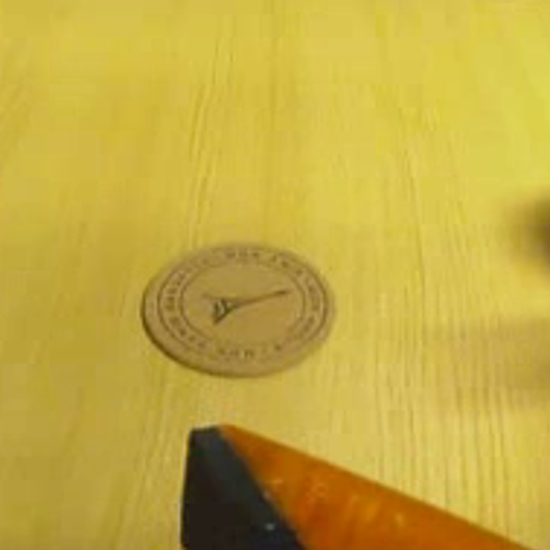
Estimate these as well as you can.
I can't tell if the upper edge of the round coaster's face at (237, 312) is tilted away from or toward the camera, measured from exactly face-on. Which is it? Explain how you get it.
Normal (right, down, forward): x=0.09, y=-0.69, z=-0.72
Result: Away from the camera

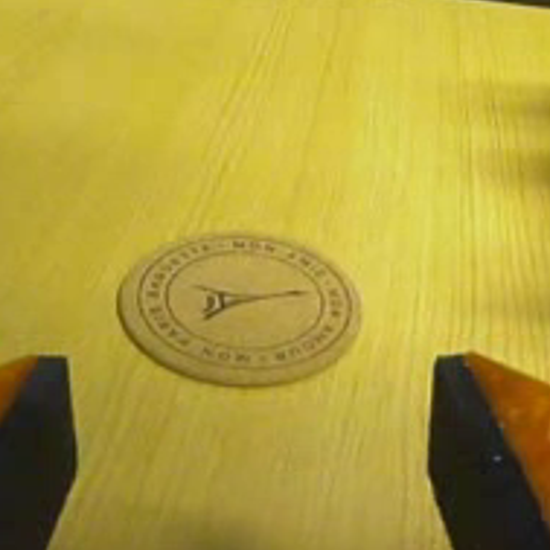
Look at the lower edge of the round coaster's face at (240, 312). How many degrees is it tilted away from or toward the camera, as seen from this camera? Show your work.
Normal (right, down, forward): x=0.09, y=-0.73, z=-0.68
Result: Toward the camera by 44 deg

